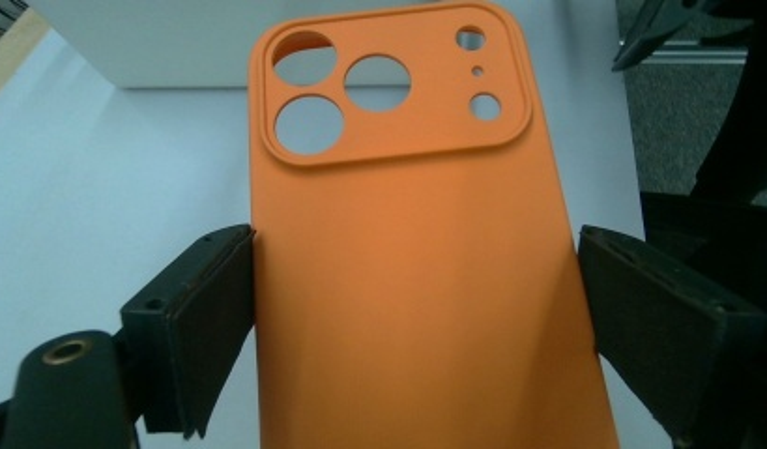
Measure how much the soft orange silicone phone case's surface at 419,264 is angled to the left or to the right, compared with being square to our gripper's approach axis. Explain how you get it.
Normal (right, down, forward): x=0.01, y=-0.24, z=-0.97
Fingers: x=-0.03, y=-0.30, z=0.95
Result: 1 degree left.
